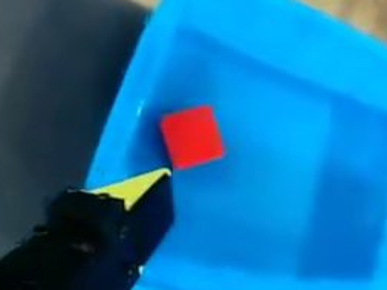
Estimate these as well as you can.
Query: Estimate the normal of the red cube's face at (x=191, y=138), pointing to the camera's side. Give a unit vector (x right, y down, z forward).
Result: x=0.09, y=-0.01, z=-1.00
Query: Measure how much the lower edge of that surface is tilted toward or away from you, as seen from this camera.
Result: Toward by 2°
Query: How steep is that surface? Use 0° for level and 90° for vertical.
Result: 6°
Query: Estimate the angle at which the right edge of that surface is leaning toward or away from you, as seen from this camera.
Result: Away by 5°
